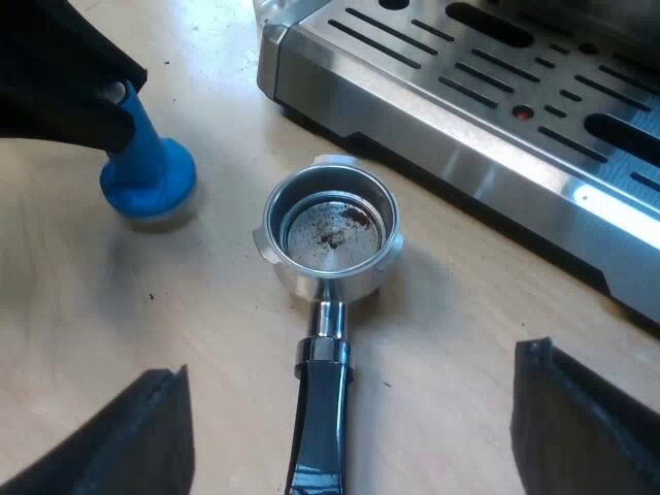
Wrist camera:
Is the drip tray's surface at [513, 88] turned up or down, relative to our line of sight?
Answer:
Up
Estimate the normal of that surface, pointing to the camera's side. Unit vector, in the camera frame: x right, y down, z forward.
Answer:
(-0.03, -0.58, -0.81)
